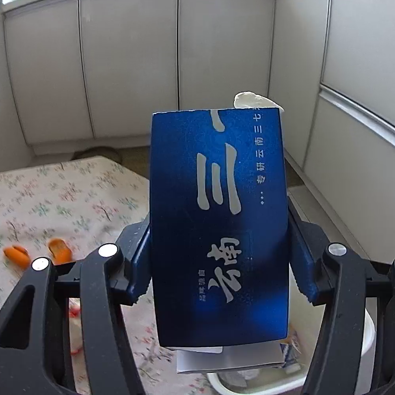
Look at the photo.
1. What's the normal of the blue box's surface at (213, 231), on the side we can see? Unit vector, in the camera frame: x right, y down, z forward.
(-0.04, -0.04, -1.00)
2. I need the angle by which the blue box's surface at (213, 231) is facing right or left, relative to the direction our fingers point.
4° right.
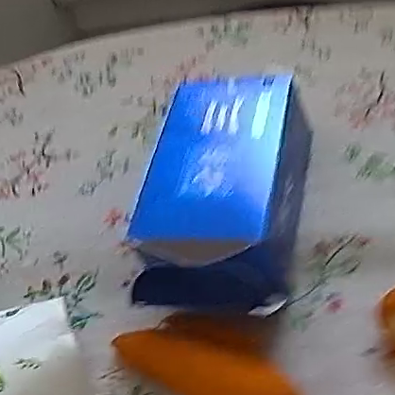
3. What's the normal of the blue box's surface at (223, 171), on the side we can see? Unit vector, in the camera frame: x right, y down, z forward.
(-0.20, -0.68, -0.71)
